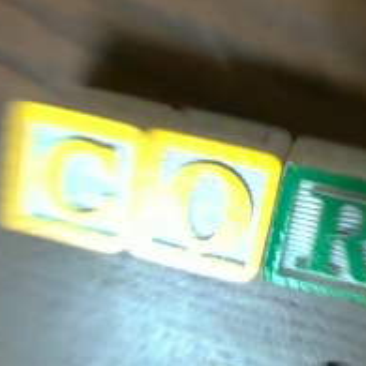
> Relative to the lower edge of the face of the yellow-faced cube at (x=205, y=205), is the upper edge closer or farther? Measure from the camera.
Closer.
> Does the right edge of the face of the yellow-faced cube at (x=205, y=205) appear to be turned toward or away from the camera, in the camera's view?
Toward the camera.
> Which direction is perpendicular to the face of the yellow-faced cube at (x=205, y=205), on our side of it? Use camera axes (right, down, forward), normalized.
[-0.25, 0.23, -0.94]
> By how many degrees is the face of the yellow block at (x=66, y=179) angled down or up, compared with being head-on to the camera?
Down by 14 degrees.
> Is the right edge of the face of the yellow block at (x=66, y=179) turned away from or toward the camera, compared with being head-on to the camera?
Toward the camera.
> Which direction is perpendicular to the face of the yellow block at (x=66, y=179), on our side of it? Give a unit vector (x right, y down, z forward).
[-0.24, 0.23, -0.94]
